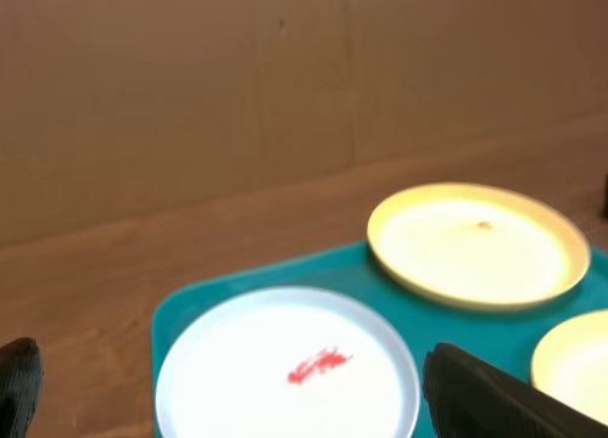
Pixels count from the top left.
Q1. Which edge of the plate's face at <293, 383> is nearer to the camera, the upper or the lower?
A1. the lower edge

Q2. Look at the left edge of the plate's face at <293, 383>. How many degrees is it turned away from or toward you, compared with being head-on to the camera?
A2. 5 degrees away from me

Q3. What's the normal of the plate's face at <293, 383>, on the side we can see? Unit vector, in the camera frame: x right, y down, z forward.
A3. (-0.08, -0.86, -0.51)

